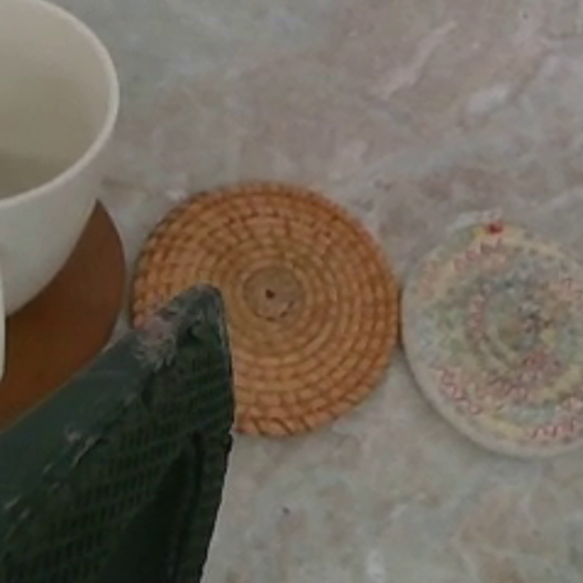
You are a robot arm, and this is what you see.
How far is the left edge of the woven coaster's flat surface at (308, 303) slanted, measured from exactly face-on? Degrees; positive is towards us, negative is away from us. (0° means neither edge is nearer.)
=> 16
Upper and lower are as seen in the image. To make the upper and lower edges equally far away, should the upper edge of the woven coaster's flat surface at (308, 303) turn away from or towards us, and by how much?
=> turn it towards us by 27°
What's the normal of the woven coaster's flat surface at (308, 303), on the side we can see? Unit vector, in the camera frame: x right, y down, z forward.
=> x=0.23, y=-0.45, z=-0.86
